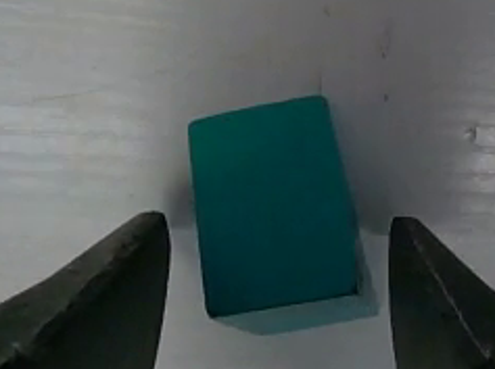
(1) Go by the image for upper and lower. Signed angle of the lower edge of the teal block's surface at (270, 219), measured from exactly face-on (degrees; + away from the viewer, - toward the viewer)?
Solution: -9
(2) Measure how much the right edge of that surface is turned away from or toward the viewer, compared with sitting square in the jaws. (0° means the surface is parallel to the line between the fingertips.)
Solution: Toward the viewer by 2°
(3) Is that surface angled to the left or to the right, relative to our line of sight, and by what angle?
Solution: To the left by 5°
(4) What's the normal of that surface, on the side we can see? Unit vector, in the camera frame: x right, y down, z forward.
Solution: [-0.12, -0.19, -0.97]
